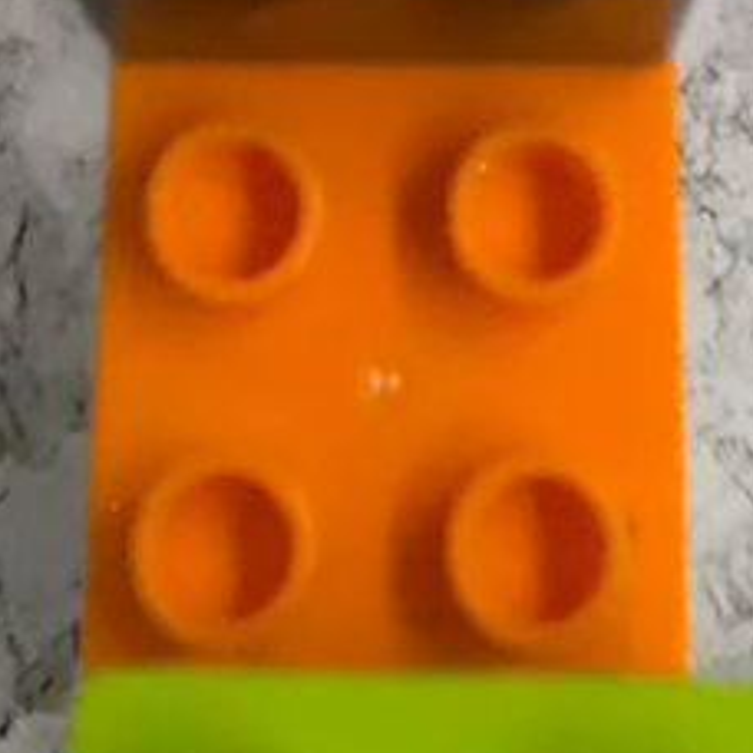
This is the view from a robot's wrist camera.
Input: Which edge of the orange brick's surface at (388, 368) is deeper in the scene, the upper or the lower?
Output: the upper edge
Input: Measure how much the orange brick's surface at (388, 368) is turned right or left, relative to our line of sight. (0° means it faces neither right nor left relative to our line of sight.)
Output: 0 deg
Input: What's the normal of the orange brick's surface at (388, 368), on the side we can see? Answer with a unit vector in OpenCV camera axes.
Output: (-0.01, -0.17, -0.99)
